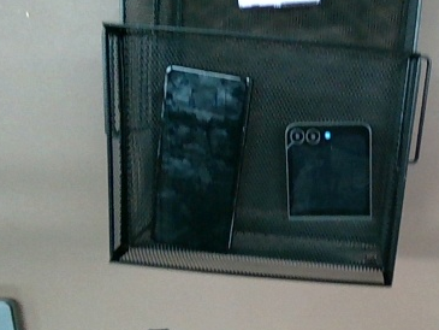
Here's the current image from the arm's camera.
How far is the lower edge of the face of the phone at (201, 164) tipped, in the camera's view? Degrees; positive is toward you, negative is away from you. -12
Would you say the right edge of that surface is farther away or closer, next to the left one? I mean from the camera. closer
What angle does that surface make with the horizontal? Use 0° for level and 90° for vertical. 2 deg
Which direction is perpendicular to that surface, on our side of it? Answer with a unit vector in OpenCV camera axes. x=-0.28, y=0.20, z=-0.94
